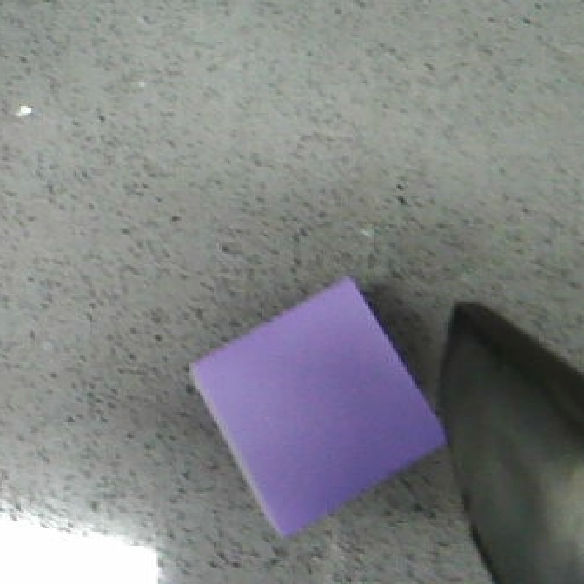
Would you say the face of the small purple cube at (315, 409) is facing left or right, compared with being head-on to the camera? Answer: right
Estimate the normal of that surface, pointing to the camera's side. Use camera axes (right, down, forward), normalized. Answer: (0.12, -0.14, -0.98)
